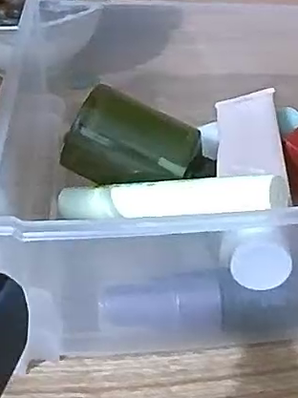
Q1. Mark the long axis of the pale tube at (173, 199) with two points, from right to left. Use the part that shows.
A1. (288, 190) and (57, 205)

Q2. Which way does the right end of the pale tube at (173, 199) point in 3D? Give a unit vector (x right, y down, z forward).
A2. x=0.79, y=-0.05, z=-0.61

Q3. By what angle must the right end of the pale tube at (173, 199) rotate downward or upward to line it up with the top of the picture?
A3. Turn it 4 deg downward.

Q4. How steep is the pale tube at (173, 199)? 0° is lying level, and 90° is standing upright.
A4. 27 deg.

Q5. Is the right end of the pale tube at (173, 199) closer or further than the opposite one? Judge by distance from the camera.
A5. Closer.

